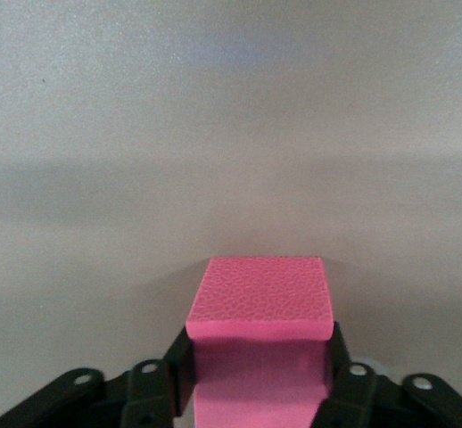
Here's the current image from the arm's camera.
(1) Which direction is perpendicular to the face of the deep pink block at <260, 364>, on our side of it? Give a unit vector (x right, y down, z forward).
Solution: (-0.13, 0.26, -0.96)
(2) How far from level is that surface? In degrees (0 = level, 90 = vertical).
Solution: 2 degrees
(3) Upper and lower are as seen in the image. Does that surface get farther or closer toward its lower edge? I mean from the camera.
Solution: farther
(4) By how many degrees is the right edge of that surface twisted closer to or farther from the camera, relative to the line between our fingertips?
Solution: farther by 1 degree
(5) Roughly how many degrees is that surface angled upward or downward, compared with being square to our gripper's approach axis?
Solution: down by 11 degrees
